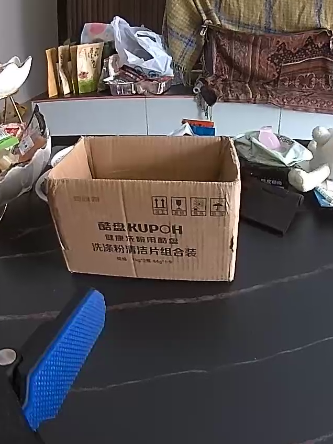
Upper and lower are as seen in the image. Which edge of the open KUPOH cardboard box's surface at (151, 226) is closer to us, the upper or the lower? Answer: The upper edge.
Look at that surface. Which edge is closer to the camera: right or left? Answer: The right edge.
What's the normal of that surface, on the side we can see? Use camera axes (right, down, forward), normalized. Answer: [-0.14, 0.58, -0.80]
